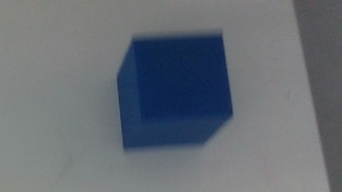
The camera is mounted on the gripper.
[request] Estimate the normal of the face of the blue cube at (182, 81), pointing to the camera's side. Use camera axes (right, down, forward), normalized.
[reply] x=0.18, y=-0.39, z=-0.90
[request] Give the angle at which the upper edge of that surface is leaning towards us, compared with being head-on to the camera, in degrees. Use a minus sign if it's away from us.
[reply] -25
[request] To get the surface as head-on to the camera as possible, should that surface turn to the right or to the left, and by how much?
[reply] turn it 12° to the left
